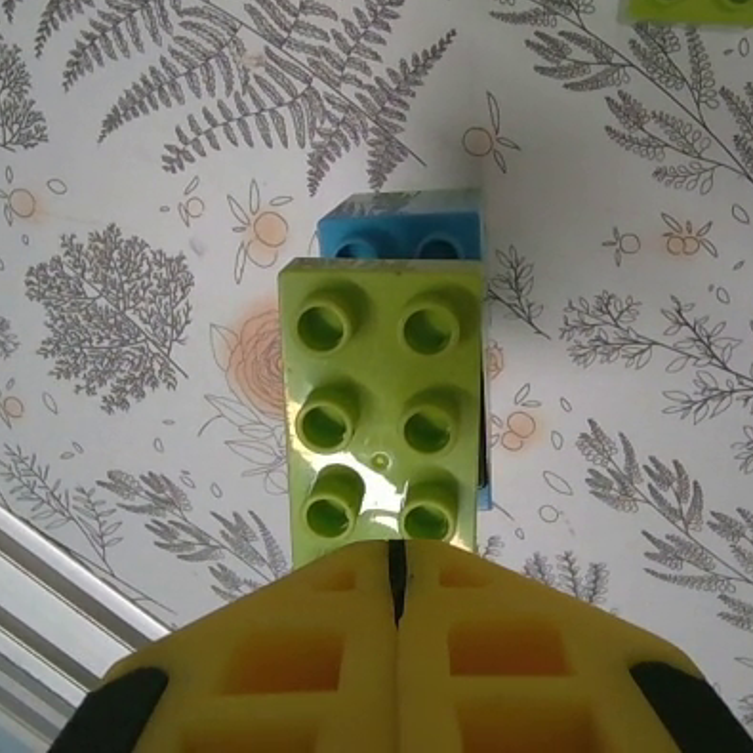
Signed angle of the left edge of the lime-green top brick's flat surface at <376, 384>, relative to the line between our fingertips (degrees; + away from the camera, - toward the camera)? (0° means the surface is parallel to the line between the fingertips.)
6
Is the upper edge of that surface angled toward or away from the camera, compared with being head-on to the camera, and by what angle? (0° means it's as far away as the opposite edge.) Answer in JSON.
{"direction": "toward", "degrees": 16}
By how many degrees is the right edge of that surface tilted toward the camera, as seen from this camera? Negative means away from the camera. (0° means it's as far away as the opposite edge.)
7
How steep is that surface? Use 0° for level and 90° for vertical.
7 degrees
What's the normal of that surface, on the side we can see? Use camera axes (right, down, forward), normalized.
(-0.12, 0.26, -0.96)
